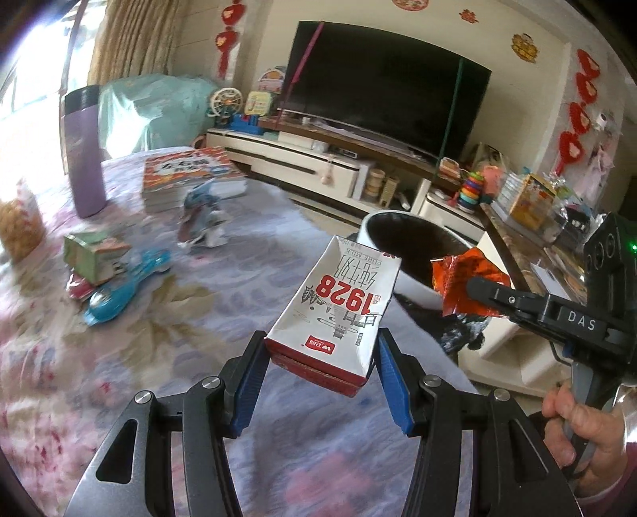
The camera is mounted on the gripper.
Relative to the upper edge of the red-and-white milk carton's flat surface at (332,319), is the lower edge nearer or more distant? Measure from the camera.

nearer

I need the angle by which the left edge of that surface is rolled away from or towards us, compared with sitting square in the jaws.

6 degrees towards us

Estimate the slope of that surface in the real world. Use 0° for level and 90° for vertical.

8 degrees

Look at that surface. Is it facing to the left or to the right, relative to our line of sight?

to the right

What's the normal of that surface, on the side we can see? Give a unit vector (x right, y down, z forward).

(0.10, -0.72, -0.69)

